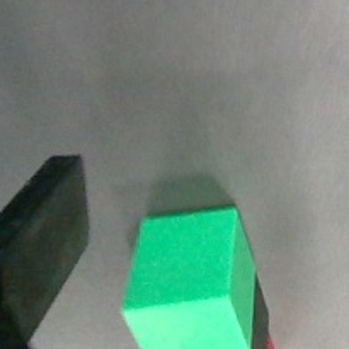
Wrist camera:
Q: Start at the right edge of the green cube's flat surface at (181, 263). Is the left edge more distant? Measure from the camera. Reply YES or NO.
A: YES
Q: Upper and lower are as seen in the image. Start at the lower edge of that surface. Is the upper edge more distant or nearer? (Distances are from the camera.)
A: More distant
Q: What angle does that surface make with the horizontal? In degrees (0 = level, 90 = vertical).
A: 83 degrees
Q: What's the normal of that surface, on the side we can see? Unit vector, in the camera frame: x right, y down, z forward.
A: x=-0.21, y=-0.75, z=-0.62
